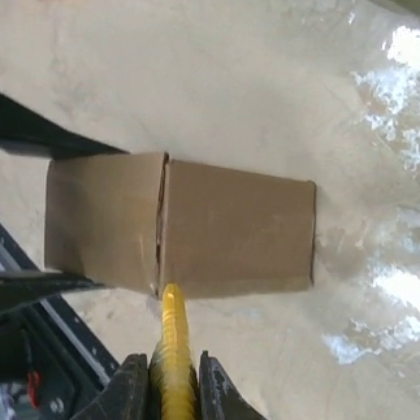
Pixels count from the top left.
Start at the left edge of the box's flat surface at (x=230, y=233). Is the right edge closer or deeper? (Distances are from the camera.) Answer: Deeper.
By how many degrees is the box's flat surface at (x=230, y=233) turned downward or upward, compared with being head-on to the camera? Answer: Downward by 6°.
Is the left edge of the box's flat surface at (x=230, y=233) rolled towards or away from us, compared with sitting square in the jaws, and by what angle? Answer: Towards us by 41°.
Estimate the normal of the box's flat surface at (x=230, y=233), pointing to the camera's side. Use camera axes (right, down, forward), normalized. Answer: (0.70, 0.03, -0.71)
